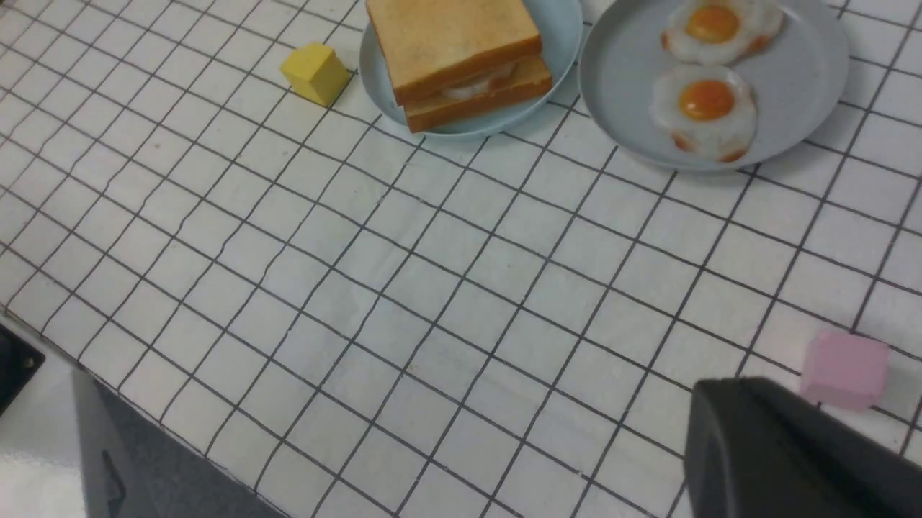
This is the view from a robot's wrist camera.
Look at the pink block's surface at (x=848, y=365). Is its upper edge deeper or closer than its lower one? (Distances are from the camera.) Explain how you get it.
Normal (right, down, forward): x=-0.28, y=-0.40, z=-0.87
Result: deeper
